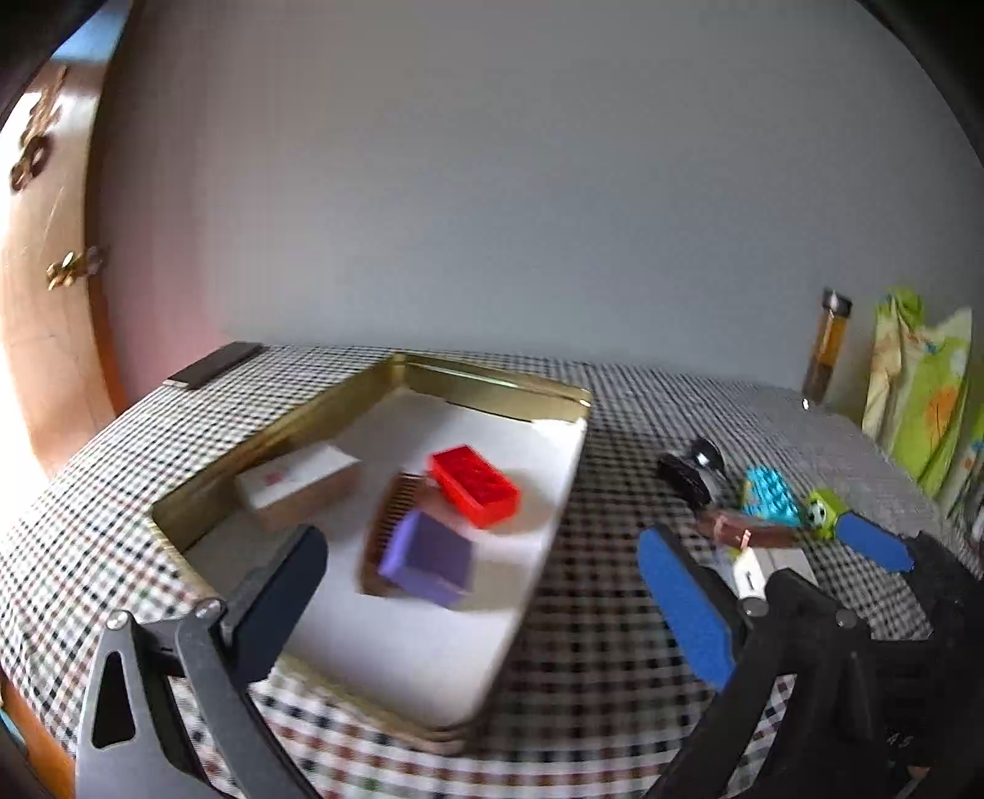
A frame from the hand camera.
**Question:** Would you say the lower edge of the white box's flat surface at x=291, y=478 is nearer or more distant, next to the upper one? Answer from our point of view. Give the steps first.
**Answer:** Normal (right, down, forward): [0.13, -0.90, -0.42]
Result: Nearer.

